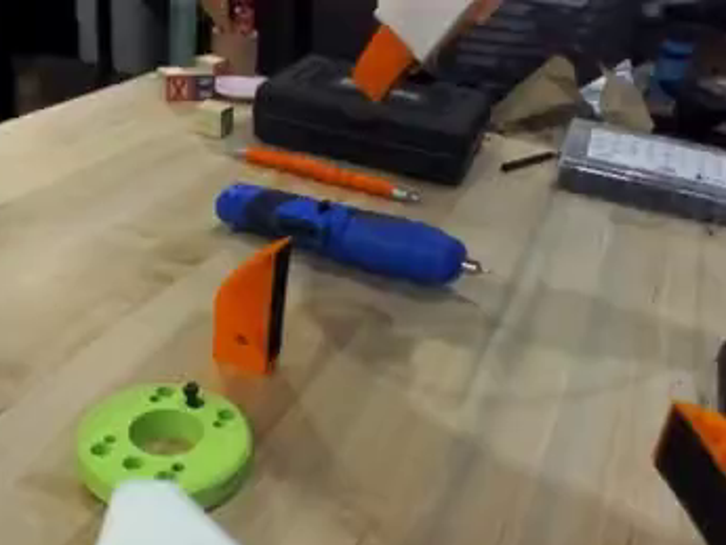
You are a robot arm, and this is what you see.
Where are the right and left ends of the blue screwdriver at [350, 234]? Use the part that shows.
[482, 273] and [218, 196]
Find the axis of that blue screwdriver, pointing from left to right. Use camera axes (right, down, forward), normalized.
(0.92, 0.28, -0.29)
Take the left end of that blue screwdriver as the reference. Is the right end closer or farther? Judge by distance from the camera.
Closer.
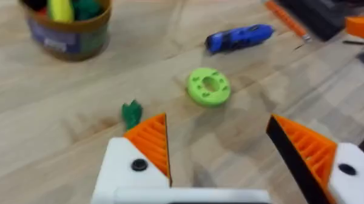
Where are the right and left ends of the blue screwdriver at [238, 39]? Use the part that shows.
[274, 30] and [205, 46]
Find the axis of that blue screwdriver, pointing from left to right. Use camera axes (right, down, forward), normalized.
(0.84, -0.28, 0.46)
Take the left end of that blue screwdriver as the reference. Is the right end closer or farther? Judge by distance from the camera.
Farther.
